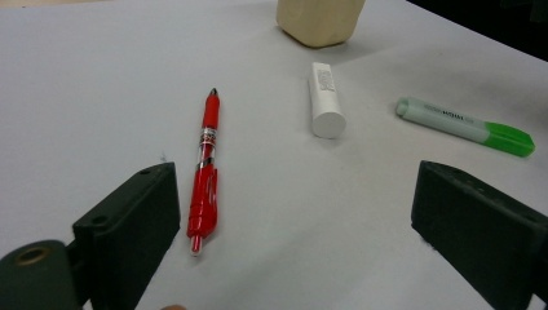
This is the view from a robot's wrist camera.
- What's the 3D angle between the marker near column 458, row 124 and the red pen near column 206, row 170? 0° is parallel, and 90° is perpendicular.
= 65 degrees.
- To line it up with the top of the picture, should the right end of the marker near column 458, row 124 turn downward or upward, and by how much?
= Turn it 18 degrees upward.
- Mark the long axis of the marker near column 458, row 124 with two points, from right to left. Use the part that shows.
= column 534, row 149 and column 397, row 104
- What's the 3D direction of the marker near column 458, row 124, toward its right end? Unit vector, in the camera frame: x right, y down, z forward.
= [0.93, 0.34, -0.11]
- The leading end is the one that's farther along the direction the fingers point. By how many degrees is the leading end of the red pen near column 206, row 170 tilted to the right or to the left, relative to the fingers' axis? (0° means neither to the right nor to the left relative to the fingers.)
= 7 degrees to the left.
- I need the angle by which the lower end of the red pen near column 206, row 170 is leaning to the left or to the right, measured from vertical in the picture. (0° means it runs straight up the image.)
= 4 degrees to the left.
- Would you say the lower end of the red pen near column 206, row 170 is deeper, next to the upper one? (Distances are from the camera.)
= No.
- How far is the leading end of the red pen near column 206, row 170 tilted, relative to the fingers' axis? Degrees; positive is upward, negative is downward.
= 31
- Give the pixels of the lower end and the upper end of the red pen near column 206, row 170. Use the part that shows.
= column 199, row 255 and column 212, row 88
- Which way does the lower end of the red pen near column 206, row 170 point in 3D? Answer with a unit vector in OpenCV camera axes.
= [0.10, 0.74, -0.66]
